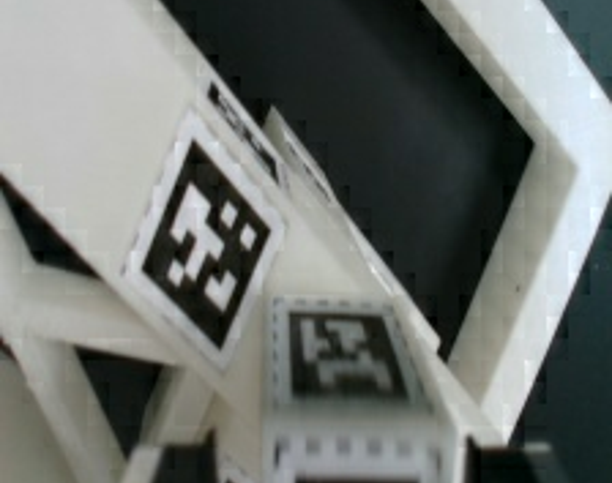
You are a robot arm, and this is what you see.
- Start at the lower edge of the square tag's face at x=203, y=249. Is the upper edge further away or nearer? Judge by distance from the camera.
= nearer
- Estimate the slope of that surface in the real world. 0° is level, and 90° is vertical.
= 1°
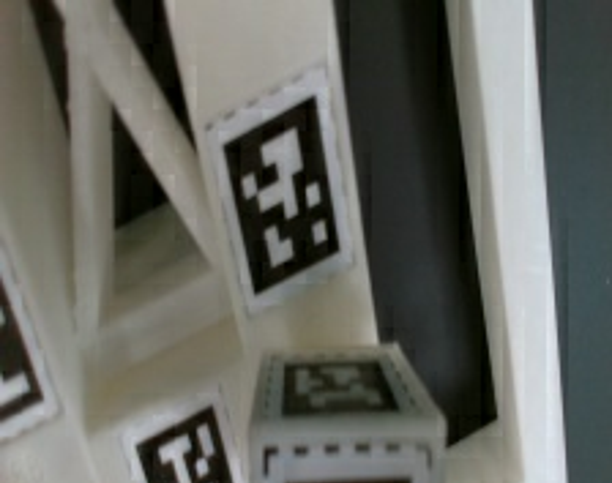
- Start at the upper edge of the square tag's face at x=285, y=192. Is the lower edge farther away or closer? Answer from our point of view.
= farther away
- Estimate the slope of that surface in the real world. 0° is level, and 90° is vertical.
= 1°
